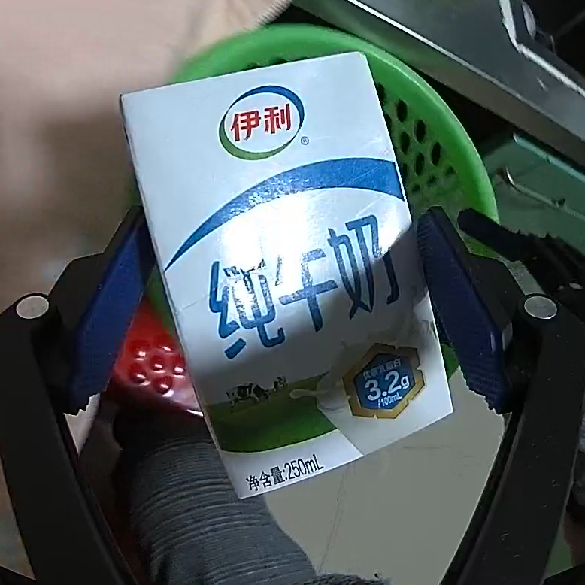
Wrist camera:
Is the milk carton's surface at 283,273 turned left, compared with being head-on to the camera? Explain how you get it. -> Normal (right, down, forward): [0.23, 0.14, -0.96]
Result: No
